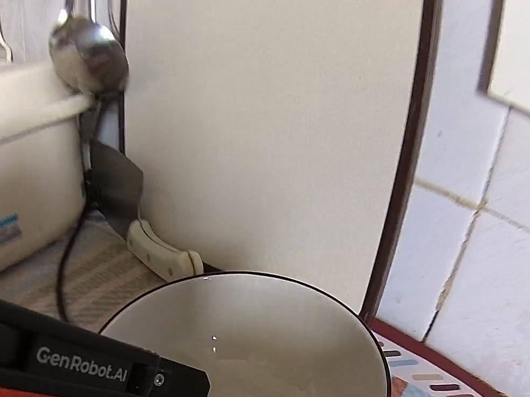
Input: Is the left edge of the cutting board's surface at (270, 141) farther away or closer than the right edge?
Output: Farther away.
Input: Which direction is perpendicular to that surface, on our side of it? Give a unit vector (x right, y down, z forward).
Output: [-0.54, 0.13, -0.83]
